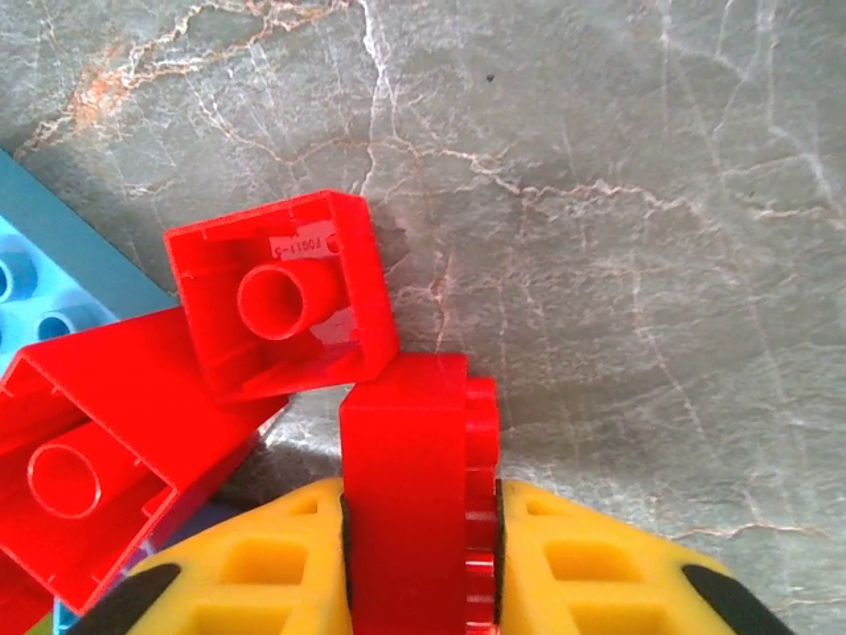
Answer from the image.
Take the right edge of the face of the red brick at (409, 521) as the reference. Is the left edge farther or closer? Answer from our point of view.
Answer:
farther
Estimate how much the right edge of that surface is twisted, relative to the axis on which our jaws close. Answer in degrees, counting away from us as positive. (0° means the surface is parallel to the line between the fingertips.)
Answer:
-5
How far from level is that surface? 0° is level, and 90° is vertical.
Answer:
5 deg
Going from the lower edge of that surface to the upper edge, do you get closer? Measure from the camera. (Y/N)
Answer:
Y
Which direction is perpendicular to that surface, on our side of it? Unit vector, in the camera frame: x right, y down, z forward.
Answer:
[-0.10, 0.14, -0.99]
